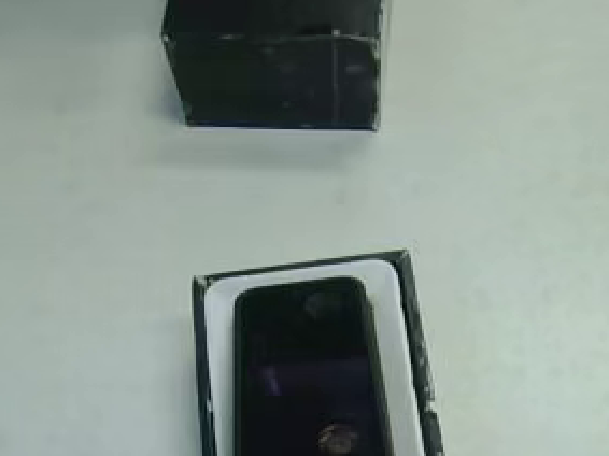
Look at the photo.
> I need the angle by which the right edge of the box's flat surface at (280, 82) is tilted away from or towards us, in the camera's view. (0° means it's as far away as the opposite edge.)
Towards by 8 degrees.
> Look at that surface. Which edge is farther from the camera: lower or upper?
Lower.
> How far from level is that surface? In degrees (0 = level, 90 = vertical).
88 degrees.
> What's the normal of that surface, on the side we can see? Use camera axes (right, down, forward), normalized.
[-0.09, 0.73, -0.68]
